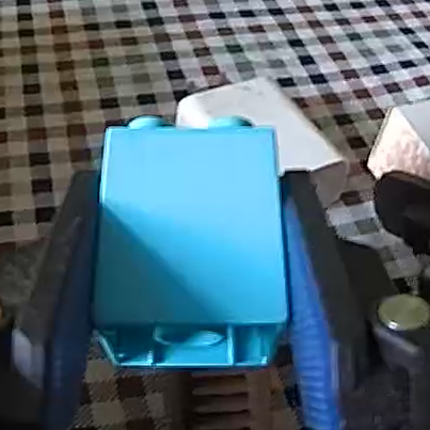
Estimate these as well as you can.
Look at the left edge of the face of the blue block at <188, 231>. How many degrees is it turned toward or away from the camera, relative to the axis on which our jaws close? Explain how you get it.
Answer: Normal (right, down, forward): [0.03, -0.31, -0.95]
Line between the fingertips: [1.00, 0.00, 0.05]
Result: Away by 1 degree.
